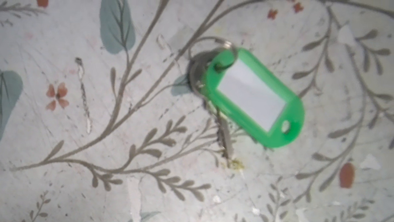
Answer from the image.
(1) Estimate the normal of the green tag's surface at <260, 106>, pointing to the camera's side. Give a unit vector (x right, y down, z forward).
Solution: x=0.51, y=-0.19, z=-0.84
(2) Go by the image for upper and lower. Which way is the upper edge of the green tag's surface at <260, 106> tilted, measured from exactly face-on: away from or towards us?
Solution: Away.
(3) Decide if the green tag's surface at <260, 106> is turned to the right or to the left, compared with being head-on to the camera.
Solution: Right.
